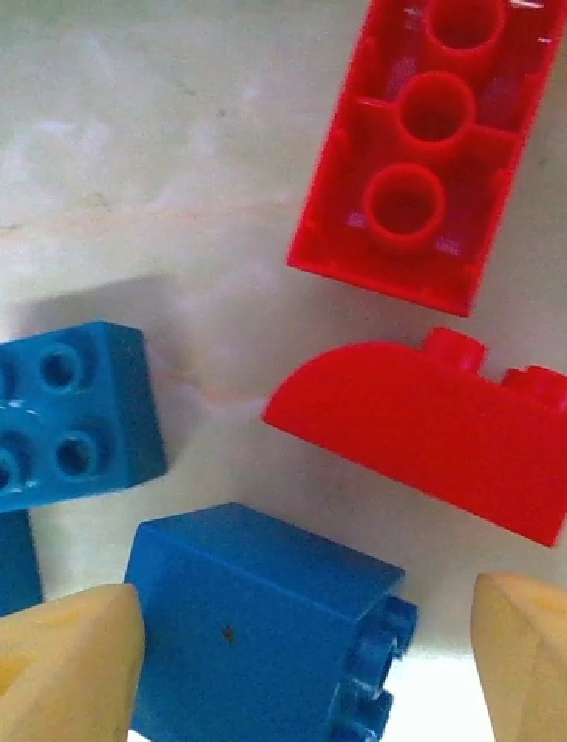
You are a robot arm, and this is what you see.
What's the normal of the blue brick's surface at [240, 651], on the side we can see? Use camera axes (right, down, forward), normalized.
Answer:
(-0.34, -0.07, -0.94)
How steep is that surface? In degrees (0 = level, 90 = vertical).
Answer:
10°
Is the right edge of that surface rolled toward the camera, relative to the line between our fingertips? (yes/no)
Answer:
yes
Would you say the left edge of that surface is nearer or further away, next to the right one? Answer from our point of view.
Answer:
further away
